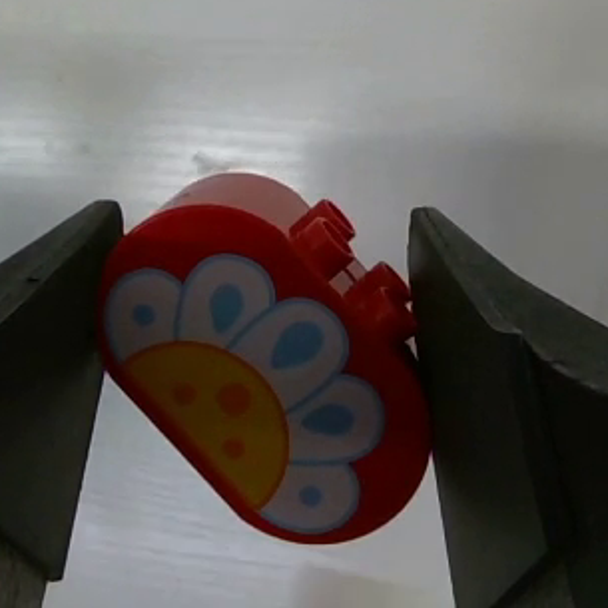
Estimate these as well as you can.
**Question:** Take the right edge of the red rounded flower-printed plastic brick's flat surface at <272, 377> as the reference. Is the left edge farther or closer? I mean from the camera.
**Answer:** Farther

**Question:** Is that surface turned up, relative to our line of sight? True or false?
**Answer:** False

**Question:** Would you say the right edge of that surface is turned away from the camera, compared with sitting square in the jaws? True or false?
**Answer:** False

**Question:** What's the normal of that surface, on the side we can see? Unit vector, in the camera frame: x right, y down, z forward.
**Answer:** (-0.16, 0.34, -0.93)

